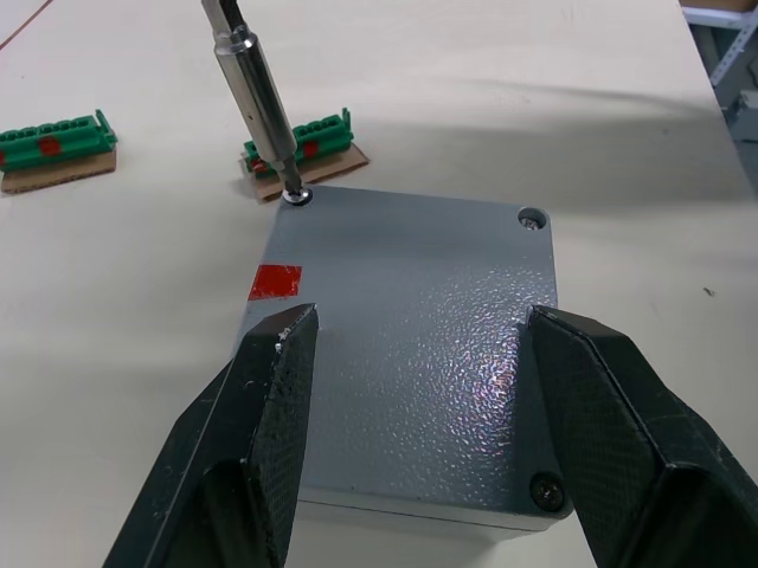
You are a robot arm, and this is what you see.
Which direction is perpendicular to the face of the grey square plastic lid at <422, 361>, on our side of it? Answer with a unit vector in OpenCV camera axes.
(-0.05, -0.57, -0.82)
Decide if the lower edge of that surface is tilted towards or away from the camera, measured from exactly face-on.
towards
